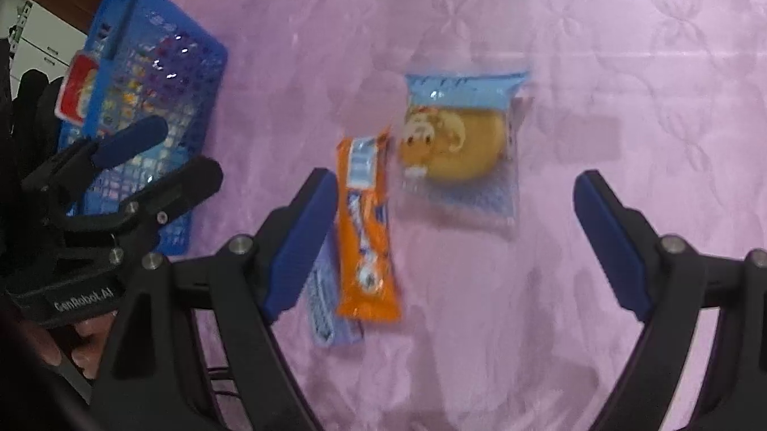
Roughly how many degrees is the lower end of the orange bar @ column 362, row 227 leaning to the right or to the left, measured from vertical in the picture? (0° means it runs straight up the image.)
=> right by 3 deg
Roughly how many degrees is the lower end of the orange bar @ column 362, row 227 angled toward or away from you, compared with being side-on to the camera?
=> toward by 2 deg
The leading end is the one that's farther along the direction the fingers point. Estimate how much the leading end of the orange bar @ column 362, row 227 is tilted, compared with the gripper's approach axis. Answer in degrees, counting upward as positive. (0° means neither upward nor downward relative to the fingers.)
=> 50
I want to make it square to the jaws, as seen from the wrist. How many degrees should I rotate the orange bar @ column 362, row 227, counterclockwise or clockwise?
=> turn it CW by 7 deg
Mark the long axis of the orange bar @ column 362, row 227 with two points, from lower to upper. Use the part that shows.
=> column 371, row 324 and column 359, row 129
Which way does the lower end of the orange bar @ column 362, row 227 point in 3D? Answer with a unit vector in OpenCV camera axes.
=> (0.05, 1.00, -0.06)
